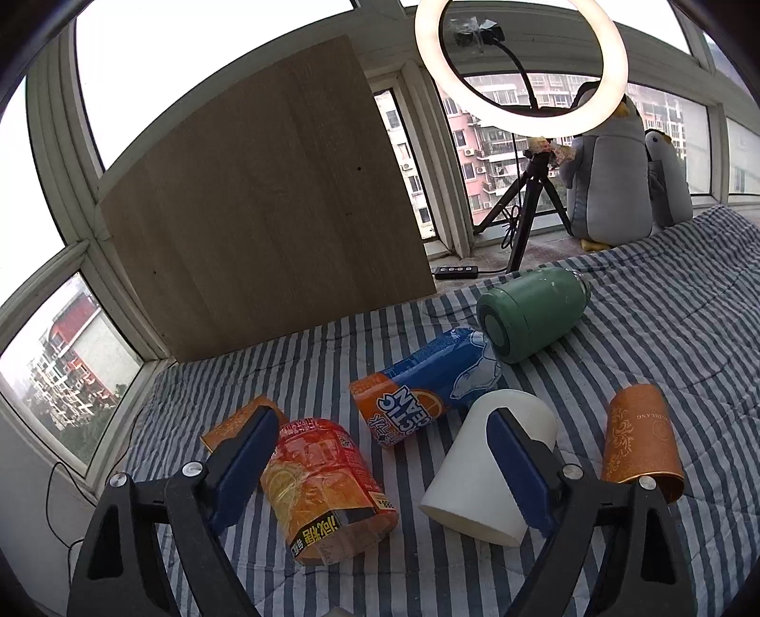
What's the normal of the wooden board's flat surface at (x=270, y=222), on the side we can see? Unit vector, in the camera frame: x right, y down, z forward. [-0.03, 0.46, -0.89]
